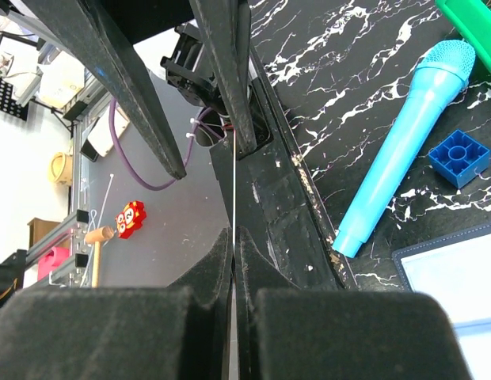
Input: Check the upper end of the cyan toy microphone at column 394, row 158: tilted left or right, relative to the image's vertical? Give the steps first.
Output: Ends: upper column 460, row 40; lower column 341, row 253
Result: Right
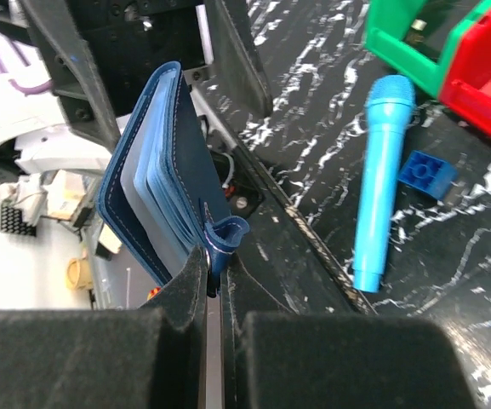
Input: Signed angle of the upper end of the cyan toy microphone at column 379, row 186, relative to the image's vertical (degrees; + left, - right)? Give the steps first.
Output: Ends: upper column 392, row 75; lower column 365, row 291
Result: -7
